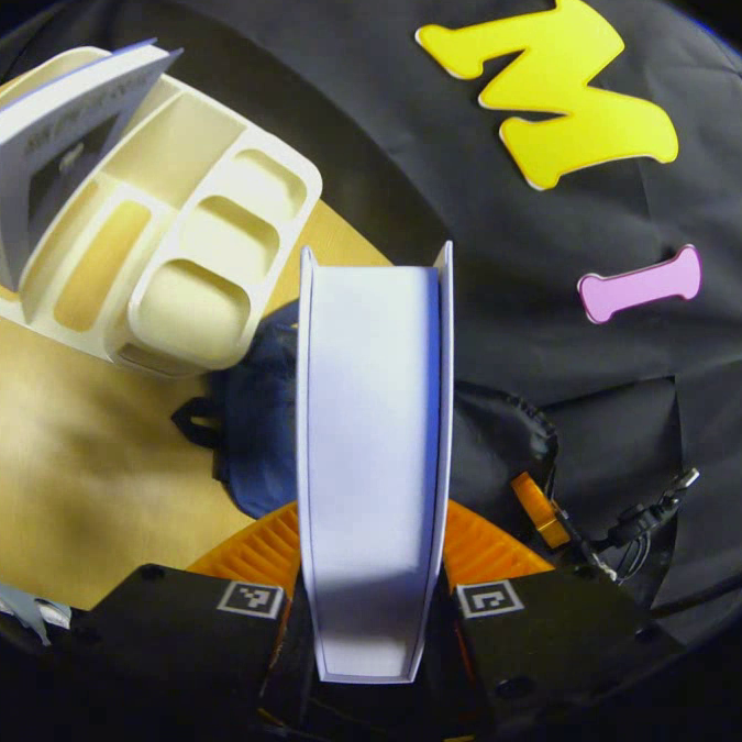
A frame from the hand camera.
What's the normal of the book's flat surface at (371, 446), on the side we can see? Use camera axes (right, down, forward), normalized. x=0.01, y=-0.04, z=-1.00
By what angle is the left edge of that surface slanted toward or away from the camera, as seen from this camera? toward by 1 degree
